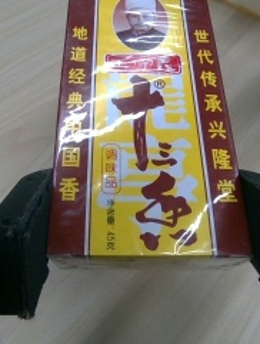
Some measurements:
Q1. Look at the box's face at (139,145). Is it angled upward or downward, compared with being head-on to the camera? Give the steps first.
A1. Normal (right, down, forward): (0.05, -0.39, -0.92)
Result: upward

